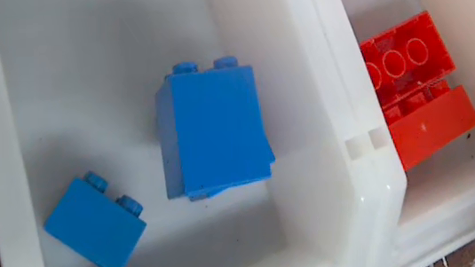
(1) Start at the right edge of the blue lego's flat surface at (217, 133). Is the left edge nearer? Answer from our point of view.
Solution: Yep
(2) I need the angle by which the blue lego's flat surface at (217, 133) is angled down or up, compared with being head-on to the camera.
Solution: Up by 9 degrees
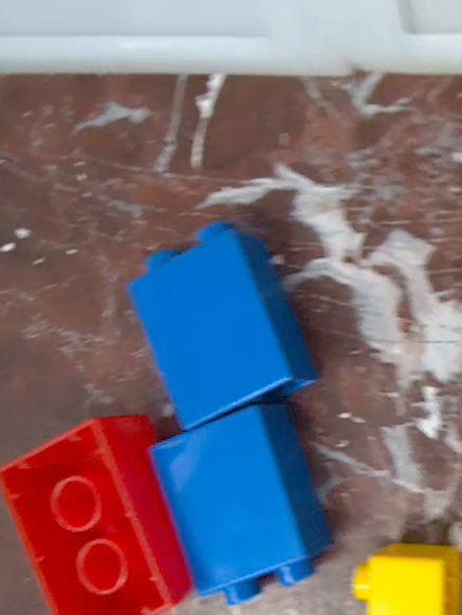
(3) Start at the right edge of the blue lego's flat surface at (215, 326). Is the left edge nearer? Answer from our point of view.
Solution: Nope
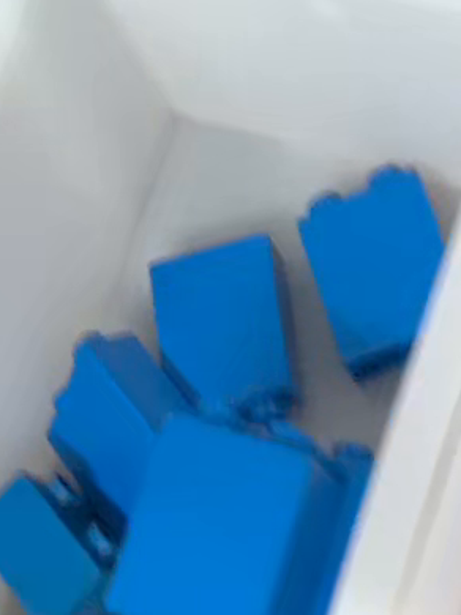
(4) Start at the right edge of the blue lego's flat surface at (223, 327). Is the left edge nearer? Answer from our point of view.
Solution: Nope
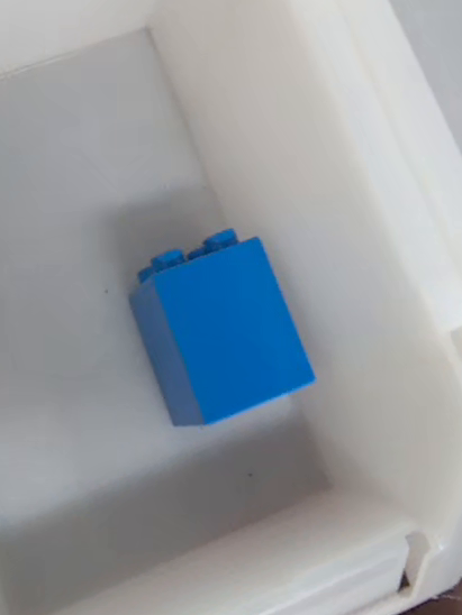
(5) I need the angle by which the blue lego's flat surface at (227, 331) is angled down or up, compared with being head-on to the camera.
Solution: Up by 7 degrees
